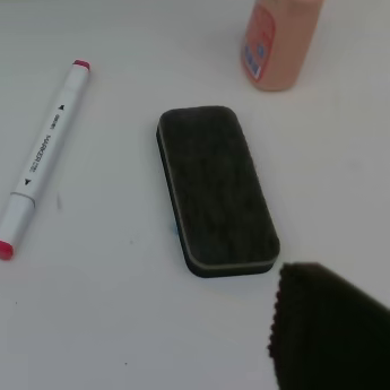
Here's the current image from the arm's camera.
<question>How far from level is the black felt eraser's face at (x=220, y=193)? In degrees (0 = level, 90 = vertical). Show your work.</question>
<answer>Normal (right, down, forward): x=0.16, y=-0.51, z=-0.84
Up: x=0.16, y=-0.51, z=-0.84
Result: 0°</answer>
